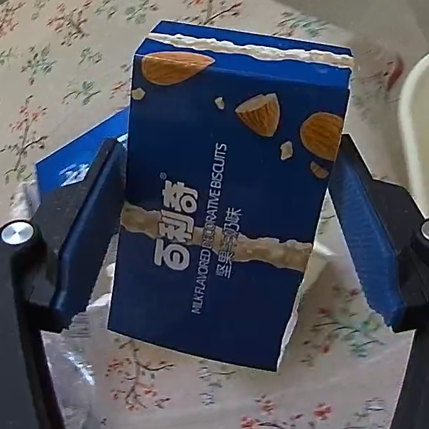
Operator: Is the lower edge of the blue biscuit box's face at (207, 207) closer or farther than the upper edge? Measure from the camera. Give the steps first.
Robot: Normal (right, down, forward): x=-0.24, y=0.35, z=-0.91
Result: farther
